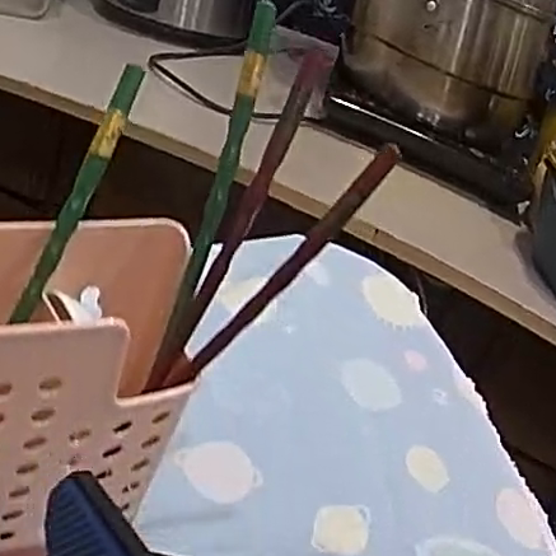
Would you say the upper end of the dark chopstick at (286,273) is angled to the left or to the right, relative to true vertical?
to the right
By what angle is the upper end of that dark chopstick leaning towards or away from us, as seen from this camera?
towards us by 10°
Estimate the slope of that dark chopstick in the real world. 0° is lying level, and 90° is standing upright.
61°
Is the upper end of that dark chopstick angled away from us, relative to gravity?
yes
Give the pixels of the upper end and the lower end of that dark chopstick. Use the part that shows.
(394,147) and (168,392)
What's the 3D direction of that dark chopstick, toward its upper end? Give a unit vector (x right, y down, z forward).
[0.70, -0.69, -0.18]
